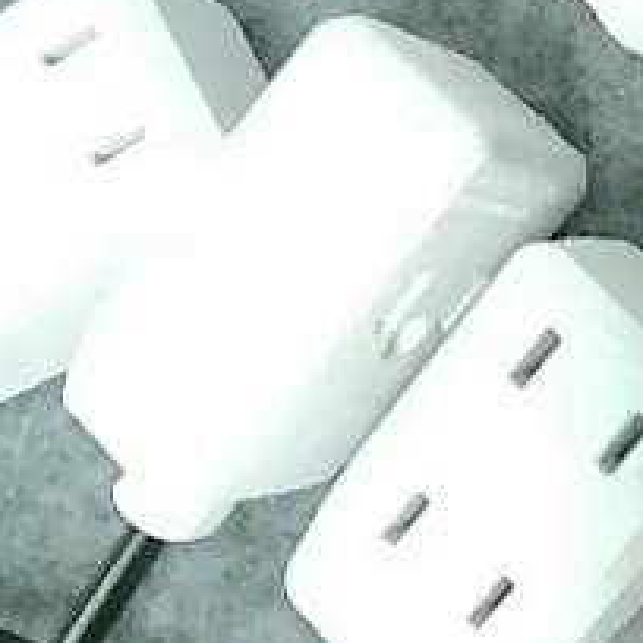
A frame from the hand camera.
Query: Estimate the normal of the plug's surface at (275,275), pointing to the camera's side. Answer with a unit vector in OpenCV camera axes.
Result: [-0.44, 0.21, -0.87]
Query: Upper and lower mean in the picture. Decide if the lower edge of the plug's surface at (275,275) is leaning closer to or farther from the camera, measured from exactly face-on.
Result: farther from the camera
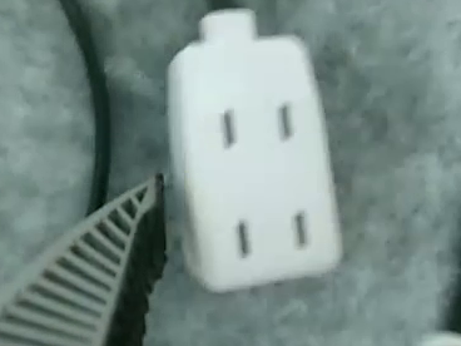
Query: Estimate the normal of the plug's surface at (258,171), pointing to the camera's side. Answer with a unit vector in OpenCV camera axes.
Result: [0.16, 0.21, -0.96]
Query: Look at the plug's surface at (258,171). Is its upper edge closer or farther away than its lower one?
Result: closer
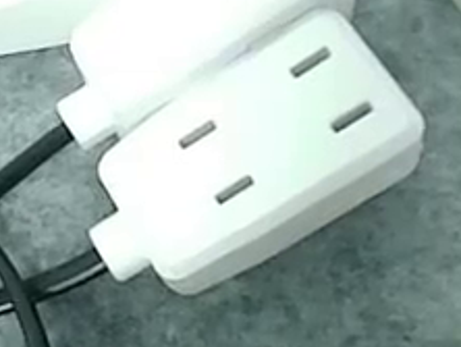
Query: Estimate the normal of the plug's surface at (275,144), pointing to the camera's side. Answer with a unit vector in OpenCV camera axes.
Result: [-0.02, -0.25, -0.97]
